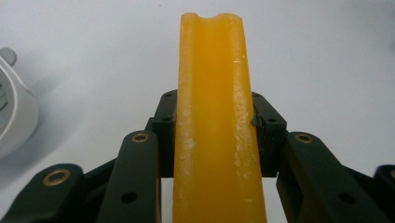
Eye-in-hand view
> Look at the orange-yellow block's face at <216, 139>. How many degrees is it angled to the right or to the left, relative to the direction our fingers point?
1 deg to the right
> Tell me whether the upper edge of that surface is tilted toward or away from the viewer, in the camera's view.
away from the viewer
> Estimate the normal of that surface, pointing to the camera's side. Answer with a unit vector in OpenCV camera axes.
x=0.02, y=-0.40, z=-0.92
